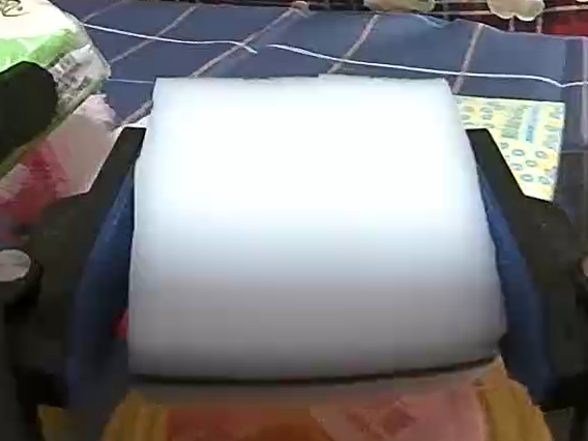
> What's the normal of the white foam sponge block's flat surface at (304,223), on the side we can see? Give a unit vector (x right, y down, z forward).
(0.02, -0.52, -0.85)
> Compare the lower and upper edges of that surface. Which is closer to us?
the lower edge
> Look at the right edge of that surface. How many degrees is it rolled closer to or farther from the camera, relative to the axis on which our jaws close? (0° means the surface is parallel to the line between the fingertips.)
farther from the camera by 1°
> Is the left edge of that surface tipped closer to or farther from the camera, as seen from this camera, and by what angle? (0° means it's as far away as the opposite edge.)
closer to the camera by 2°
